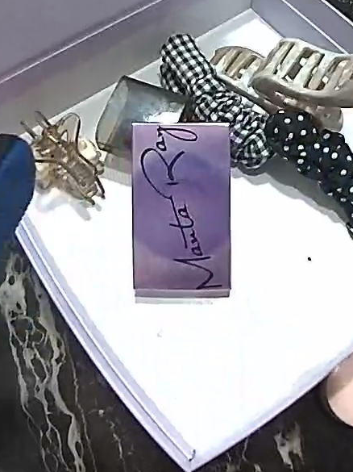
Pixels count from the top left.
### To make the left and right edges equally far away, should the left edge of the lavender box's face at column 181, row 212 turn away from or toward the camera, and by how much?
Turn it toward the camera by 2°

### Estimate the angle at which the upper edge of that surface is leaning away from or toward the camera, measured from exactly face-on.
Toward by 7°

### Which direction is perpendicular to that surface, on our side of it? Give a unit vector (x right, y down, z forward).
x=-0.05, y=0.17, z=-0.98

